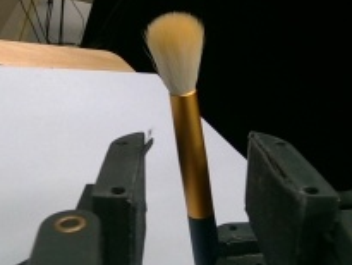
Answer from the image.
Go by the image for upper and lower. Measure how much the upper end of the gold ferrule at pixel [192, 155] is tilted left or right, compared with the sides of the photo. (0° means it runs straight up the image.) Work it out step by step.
Ends: upper [181, 93]; lower [203, 218]
Result: 10 deg left
